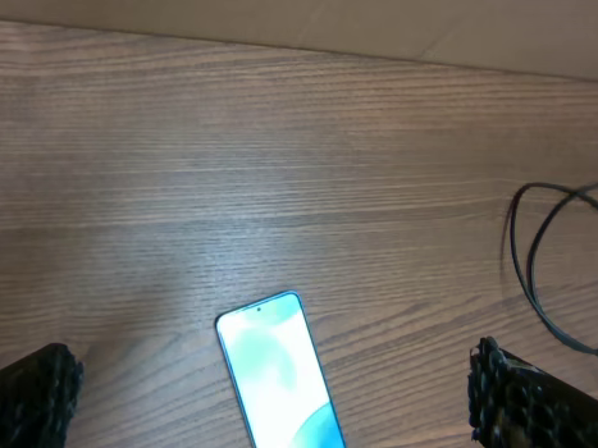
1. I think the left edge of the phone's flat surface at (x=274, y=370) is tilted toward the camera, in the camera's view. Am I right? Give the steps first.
Normal (right, down, forward): (0.35, -0.10, -0.93)
Result: Yes
